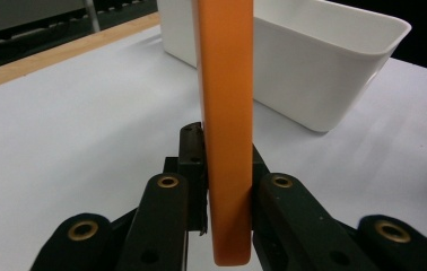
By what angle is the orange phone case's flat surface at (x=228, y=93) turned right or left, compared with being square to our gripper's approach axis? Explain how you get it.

Normal (right, down, forward): [0.08, 0.34, -0.94]
Fingers: [-0.10, -0.30, 0.95]
Result: 1 deg left.

